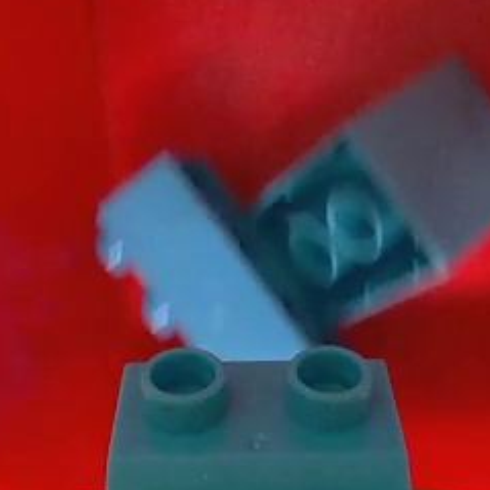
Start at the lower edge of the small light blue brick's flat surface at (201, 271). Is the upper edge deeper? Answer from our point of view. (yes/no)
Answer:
No
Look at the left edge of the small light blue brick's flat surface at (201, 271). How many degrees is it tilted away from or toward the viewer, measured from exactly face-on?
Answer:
Away from the viewer by 15 degrees
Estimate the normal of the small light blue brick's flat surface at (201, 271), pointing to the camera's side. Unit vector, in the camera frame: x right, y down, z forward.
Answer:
x=-0.21, y=0.12, z=-0.97
